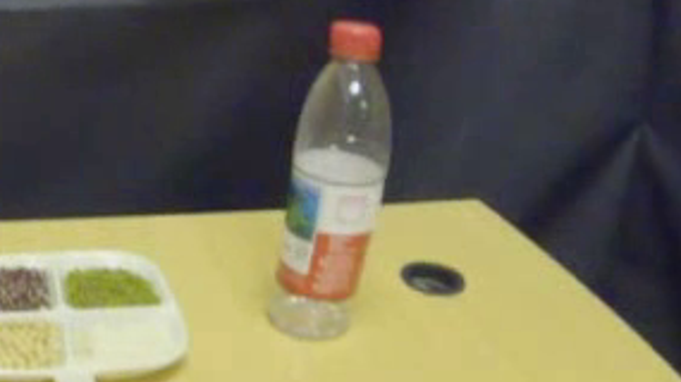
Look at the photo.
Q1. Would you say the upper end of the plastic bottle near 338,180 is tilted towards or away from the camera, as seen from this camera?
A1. towards

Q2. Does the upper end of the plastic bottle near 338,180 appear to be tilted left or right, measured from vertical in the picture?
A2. right

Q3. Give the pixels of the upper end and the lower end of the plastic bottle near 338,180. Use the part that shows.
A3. 354,21 and 305,338

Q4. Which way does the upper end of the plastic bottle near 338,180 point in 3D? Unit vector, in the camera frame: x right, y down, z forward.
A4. x=0.15, y=-0.96, z=-0.22

